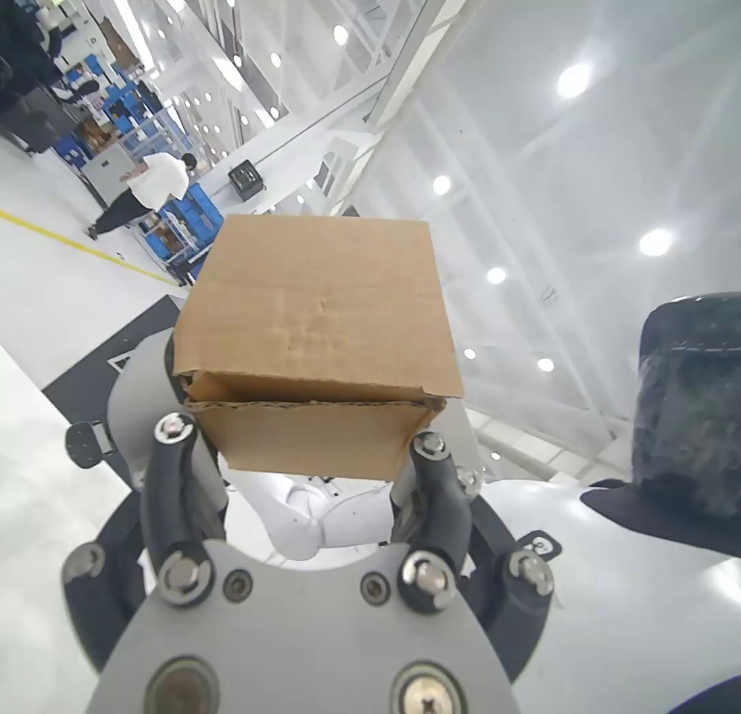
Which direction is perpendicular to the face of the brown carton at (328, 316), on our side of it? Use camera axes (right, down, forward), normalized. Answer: (0.16, -0.56, -0.82)
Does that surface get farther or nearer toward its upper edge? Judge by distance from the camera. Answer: farther
